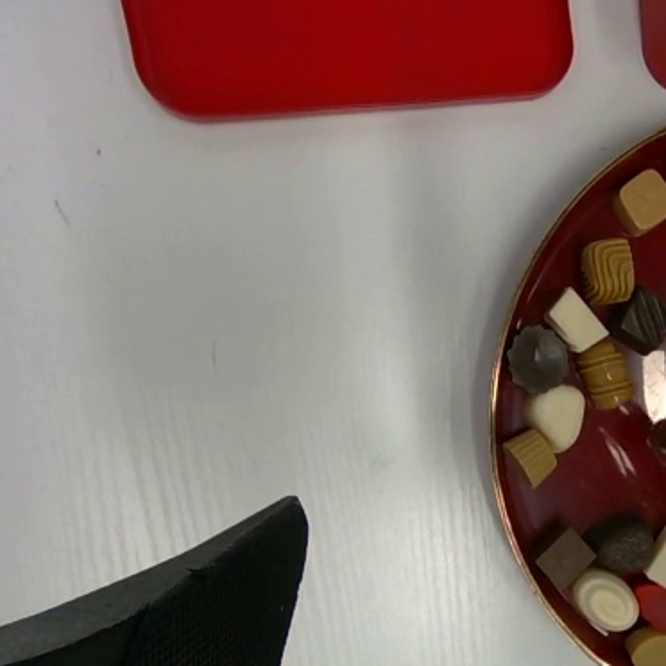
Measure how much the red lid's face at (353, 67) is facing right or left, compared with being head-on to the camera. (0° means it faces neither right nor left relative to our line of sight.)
0°
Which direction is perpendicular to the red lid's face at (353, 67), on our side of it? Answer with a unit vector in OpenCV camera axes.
x=-0.04, y=-0.07, z=-1.00
